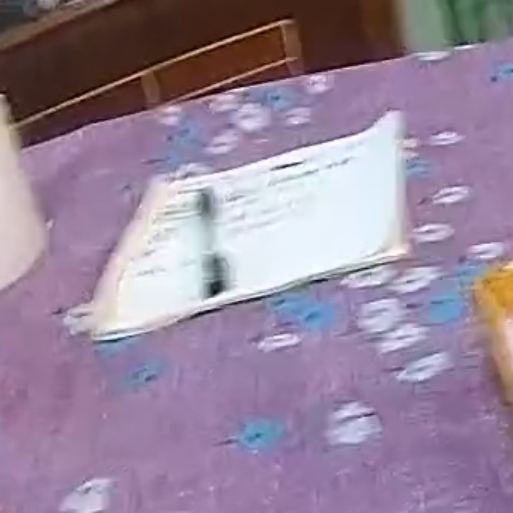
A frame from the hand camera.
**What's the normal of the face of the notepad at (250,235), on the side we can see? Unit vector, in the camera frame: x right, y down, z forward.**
(-0.31, -0.86, -0.40)

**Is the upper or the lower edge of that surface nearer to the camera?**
the lower edge

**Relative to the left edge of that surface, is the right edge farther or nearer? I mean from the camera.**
nearer

